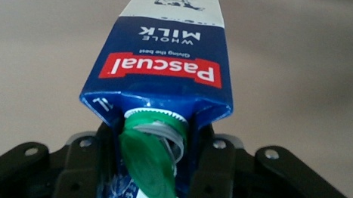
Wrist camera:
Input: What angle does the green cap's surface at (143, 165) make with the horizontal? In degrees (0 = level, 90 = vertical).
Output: 25°.
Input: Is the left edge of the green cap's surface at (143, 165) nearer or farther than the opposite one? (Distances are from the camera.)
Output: Farther.
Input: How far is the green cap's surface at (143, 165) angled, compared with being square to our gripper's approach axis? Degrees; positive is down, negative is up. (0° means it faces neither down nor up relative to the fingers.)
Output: 1
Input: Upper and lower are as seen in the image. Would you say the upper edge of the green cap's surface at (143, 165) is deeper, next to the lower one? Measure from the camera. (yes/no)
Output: No.
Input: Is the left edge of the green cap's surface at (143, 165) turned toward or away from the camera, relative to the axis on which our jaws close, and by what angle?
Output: 25° away from the camera.
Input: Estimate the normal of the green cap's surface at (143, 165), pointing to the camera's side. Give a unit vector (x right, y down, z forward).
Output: (-0.43, 0.33, -0.84)
